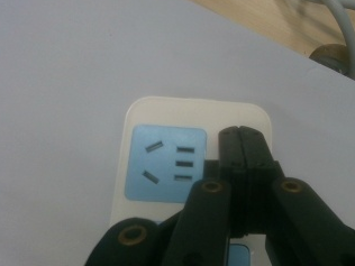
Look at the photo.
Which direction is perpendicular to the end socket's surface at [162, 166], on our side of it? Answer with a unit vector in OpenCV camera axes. x=-0.08, y=-0.23, z=-0.97
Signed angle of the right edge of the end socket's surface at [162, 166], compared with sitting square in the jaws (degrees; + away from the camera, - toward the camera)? 4
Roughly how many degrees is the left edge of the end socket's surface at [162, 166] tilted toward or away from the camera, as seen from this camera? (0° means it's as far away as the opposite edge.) 8° away.
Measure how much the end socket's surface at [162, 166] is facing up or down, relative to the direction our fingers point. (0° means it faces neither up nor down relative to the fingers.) 32° up.
